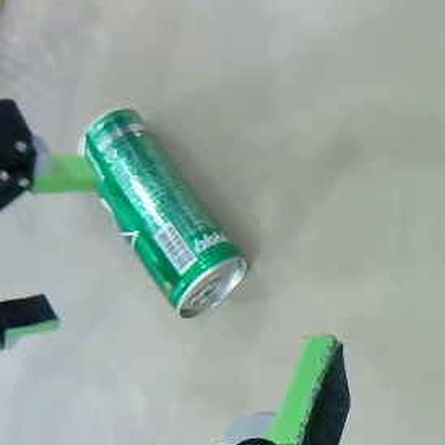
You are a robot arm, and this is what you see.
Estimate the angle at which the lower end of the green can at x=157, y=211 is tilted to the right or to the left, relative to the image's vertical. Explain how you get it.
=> Ends: lower x=219, y=302; upper x=101, y=117
Result: 32° to the right
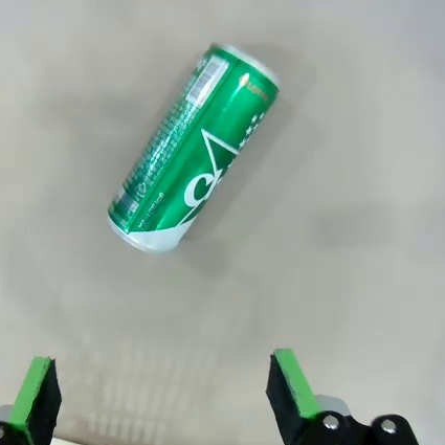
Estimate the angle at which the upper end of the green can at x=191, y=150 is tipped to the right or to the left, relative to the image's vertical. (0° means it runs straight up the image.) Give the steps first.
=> Ends: upper x=250, y=56; lower x=134, y=246
Result: 31° to the right
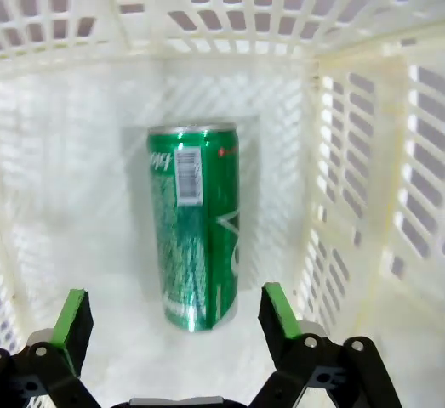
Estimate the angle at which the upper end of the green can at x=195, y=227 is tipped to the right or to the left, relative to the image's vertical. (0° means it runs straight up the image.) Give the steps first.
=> Ends: upper x=190, y=124; lower x=199, y=331
Result: 3° to the left
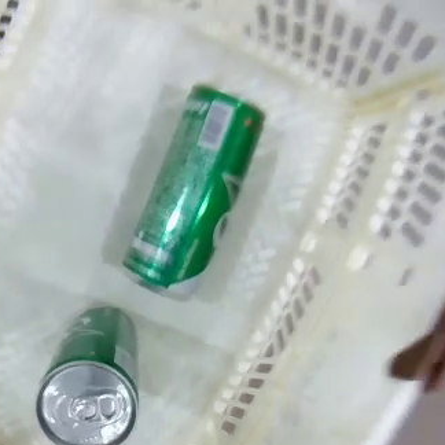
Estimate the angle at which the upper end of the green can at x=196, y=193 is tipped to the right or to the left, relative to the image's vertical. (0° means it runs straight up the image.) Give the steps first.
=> Ends: upper x=233, y=96; lower x=156, y=288
Result: 22° to the right
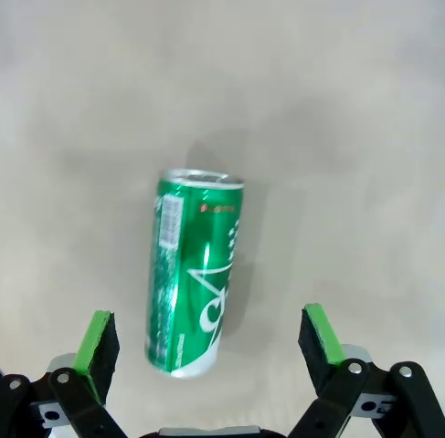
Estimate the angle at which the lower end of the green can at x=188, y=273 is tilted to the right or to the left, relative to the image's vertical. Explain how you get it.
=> Ends: lower x=178, y=376; upper x=199, y=170
Result: 6° to the left
